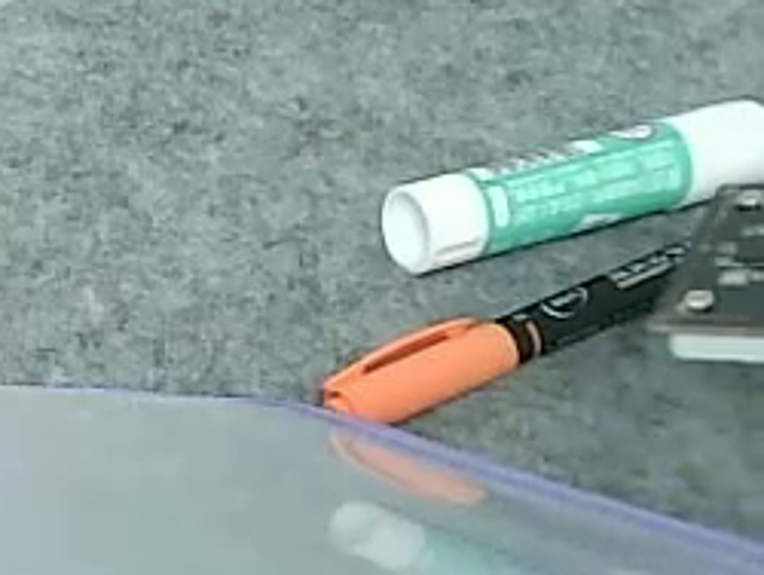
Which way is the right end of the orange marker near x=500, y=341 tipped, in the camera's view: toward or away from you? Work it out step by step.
Ends: right x=695, y=265; left x=325, y=409
Axis, left to right (right, down, forward): (0.81, -0.31, 0.50)
Result: away

